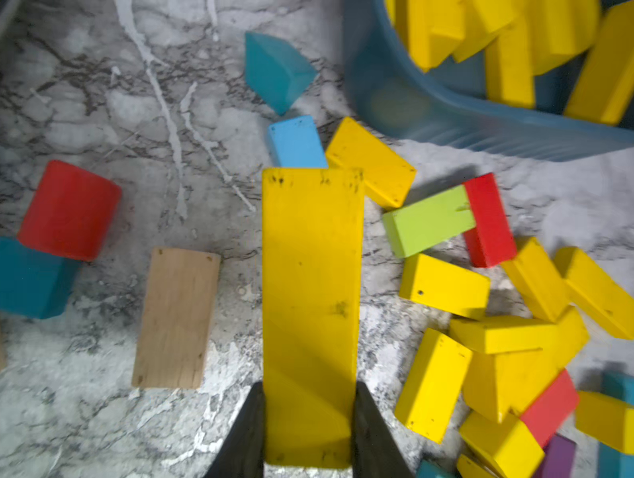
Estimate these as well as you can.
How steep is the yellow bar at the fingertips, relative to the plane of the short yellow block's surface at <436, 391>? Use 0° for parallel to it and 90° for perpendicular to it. 11 degrees
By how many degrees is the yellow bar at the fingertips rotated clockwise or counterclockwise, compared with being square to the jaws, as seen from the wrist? clockwise by 3 degrees
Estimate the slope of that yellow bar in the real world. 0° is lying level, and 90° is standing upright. 11 degrees
